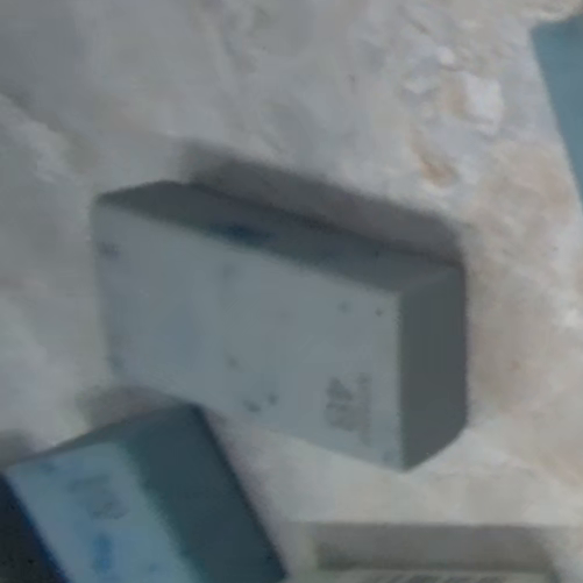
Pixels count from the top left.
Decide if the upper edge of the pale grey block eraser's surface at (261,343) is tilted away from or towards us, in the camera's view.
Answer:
towards
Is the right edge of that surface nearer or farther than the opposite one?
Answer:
nearer
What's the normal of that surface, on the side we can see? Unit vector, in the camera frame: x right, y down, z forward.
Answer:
(-0.76, 0.35, -0.55)
